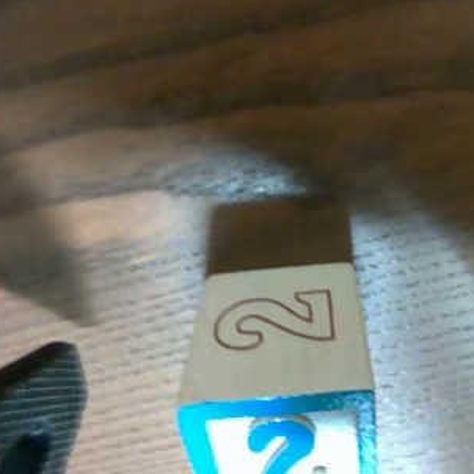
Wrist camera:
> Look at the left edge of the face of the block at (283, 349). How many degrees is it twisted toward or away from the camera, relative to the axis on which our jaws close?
Away by 7°.
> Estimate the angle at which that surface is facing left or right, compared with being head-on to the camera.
Left by 11°.
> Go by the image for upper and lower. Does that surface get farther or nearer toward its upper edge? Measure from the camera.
Farther.
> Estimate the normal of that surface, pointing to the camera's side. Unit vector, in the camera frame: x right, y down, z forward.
x=-0.18, y=-0.82, z=-0.54
